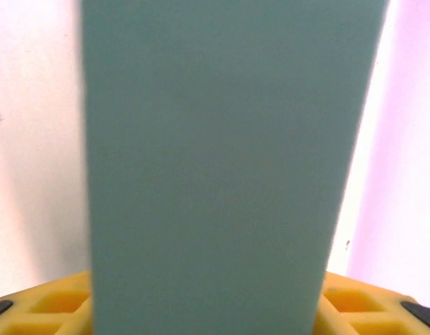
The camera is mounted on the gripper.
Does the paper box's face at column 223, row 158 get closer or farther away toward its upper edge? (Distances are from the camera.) Closer.
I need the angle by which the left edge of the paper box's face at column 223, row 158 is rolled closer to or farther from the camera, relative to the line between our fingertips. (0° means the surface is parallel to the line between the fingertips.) 4 degrees closer.
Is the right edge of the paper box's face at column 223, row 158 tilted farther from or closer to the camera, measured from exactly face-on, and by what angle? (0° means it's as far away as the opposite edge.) 7 degrees farther.
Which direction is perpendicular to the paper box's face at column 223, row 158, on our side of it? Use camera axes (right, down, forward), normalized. x=0.09, y=0.24, z=-0.97
